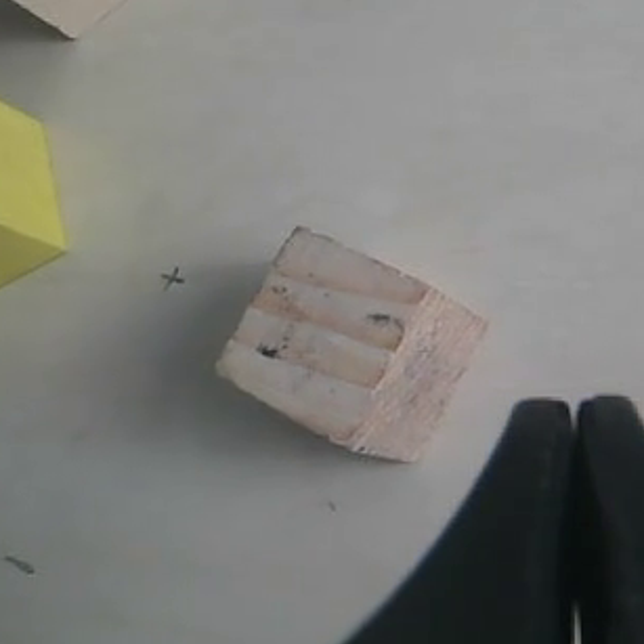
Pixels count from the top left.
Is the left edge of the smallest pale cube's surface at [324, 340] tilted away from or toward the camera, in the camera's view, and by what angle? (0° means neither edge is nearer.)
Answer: 30 degrees away.
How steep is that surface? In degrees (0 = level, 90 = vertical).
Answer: 1 degree.
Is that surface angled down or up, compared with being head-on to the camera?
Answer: Up.
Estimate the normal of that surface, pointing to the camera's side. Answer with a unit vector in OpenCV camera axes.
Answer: [-0.49, -0.21, -0.84]
